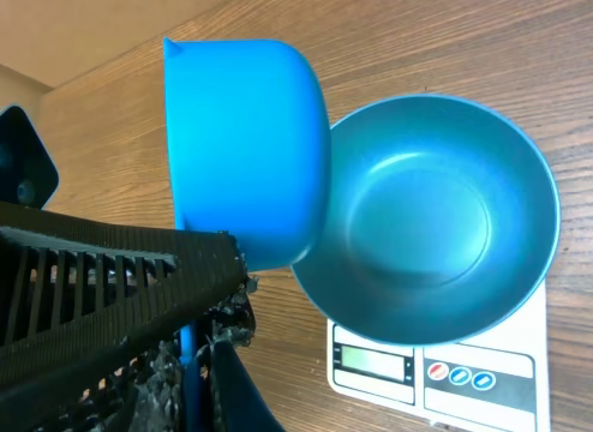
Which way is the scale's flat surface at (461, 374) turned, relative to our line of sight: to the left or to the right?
left
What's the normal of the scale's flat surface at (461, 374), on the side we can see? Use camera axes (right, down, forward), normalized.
(-0.46, -0.07, -0.89)
